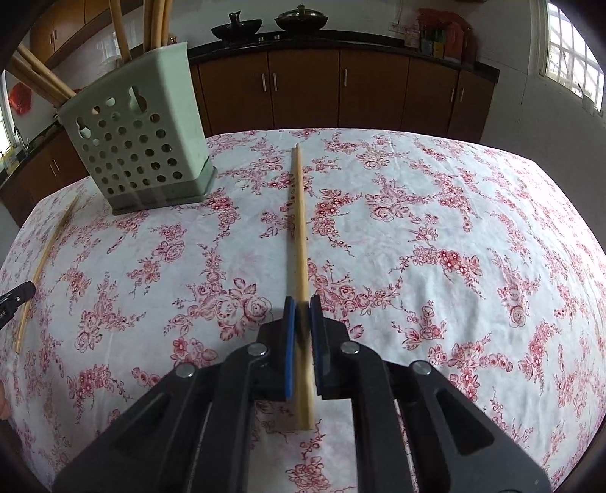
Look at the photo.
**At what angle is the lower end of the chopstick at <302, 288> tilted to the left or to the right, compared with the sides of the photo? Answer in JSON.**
{"direction": "right", "degrees": 1}

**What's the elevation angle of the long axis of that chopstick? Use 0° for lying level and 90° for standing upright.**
0 degrees

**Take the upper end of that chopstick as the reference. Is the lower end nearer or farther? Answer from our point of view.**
nearer

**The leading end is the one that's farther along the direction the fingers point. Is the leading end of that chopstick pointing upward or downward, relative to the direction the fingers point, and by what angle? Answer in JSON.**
{"direction": "up", "degrees": 36}

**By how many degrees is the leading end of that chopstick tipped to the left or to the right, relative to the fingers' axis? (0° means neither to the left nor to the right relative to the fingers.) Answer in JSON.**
{"direction": "left", "degrees": 2}

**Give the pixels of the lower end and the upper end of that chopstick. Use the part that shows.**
<305, 429> and <298, 144>

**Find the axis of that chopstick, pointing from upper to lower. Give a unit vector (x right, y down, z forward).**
x=0.02, y=0.77, z=-0.64

